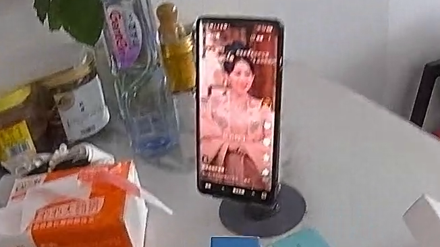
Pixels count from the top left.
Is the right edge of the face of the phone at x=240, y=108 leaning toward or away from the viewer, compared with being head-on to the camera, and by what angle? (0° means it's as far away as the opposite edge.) toward the viewer by 22 deg
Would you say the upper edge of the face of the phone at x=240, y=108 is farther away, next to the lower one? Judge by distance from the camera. no
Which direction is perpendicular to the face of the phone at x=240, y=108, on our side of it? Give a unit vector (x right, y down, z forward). [-0.40, 0.24, -0.88]
